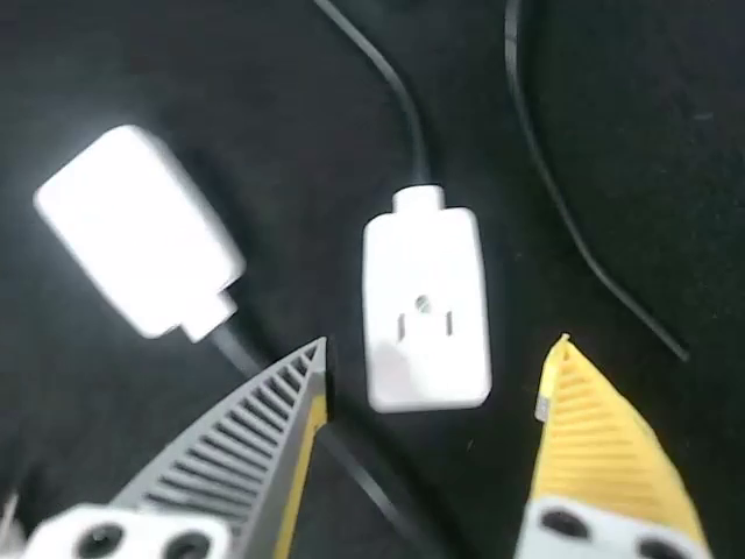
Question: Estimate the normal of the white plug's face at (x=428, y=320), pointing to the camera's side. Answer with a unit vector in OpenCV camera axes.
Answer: x=-0.03, y=-0.08, z=-1.00

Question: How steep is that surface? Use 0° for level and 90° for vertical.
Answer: 3 deg

